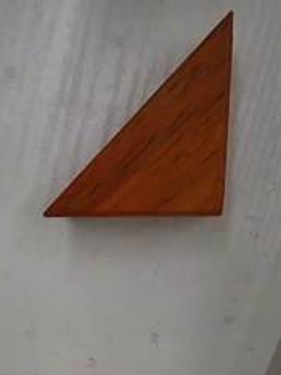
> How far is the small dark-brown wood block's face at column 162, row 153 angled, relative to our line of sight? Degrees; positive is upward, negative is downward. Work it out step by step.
Normal (right, down, forward): (-0.09, -0.07, -0.99)
Result: 7
